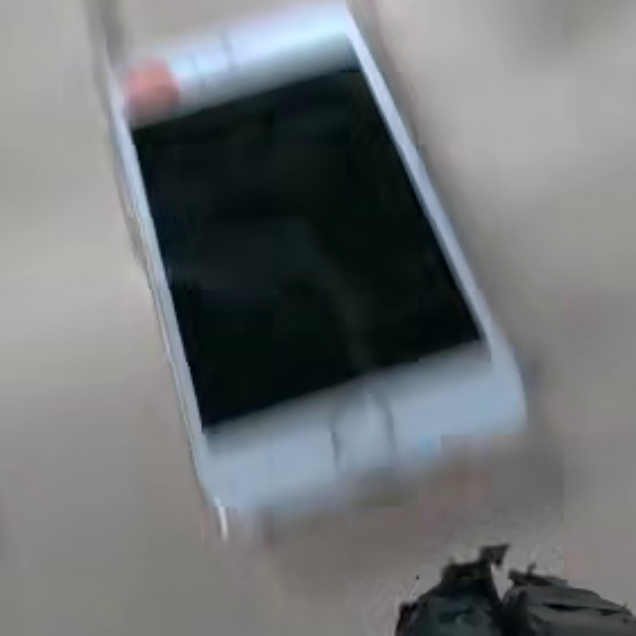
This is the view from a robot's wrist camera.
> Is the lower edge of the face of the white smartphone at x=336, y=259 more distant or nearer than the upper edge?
Nearer.
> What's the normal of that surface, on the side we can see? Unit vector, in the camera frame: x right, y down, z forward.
[-0.14, -0.56, -0.82]
